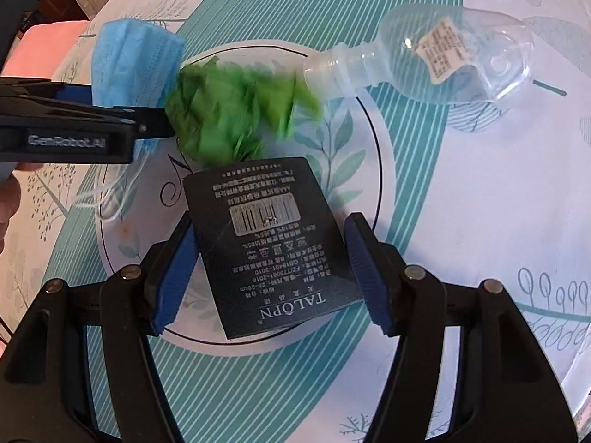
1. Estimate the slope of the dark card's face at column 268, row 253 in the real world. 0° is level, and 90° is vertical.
23 deg
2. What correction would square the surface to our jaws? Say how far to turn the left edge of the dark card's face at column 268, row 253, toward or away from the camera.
turn it away from the camera by 5 deg
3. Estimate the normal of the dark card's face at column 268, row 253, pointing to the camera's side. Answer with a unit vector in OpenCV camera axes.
(0.15, -0.11, -0.98)
